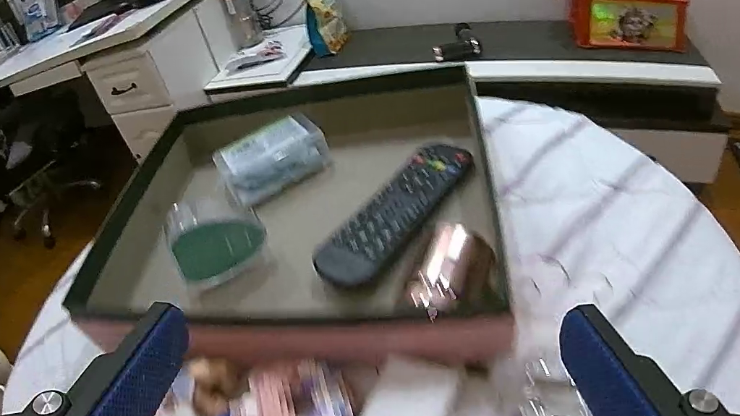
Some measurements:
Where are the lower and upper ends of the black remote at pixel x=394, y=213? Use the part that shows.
x=328, y=283 and x=460, y=143
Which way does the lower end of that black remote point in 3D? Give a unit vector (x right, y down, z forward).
[-0.60, 0.60, -0.53]
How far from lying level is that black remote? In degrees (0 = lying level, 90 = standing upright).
4°.
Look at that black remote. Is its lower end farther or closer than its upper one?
Closer.
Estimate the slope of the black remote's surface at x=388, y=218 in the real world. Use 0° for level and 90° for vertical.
4°.
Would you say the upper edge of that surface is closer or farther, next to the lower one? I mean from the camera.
Farther.
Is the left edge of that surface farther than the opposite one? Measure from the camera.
Yes.
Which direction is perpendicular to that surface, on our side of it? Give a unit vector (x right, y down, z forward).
[-0.17, -0.73, -0.66]
